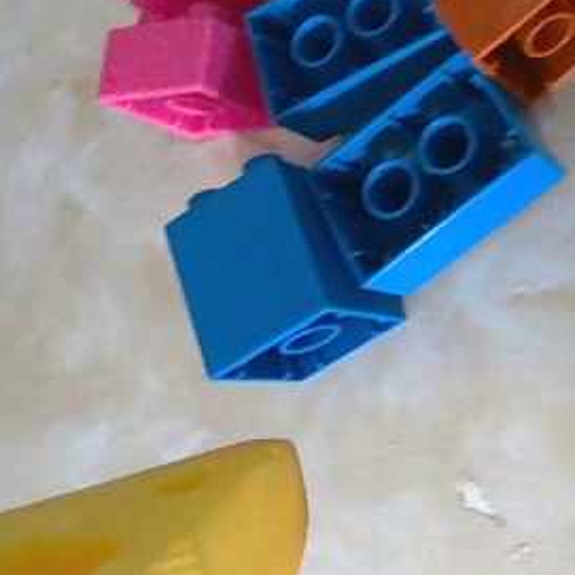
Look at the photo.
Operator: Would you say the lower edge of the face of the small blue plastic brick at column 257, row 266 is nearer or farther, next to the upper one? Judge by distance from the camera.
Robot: nearer
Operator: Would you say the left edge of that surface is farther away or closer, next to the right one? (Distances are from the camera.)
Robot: farther away
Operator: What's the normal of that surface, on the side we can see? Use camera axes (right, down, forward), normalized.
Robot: [-0.62, -0.13, -0.78]
